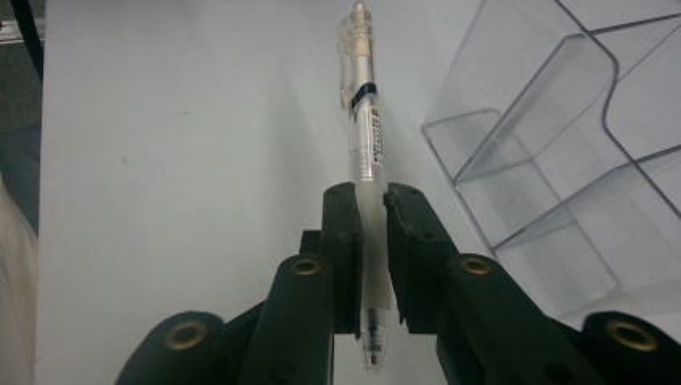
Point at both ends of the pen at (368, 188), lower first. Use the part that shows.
(382, 372) and (354, 2)
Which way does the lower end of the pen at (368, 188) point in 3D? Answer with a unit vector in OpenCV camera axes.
x=0.04, y=0.92, z=-0.39
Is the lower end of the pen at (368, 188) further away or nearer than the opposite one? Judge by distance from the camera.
Nearer.
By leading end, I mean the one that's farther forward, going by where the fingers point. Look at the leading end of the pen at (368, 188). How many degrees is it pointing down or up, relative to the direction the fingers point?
49° up.
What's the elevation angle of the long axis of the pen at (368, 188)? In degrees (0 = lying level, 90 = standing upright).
5°.
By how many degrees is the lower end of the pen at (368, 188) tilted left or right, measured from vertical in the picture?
4° right.
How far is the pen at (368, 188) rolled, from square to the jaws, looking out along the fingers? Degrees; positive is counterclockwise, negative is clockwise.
3
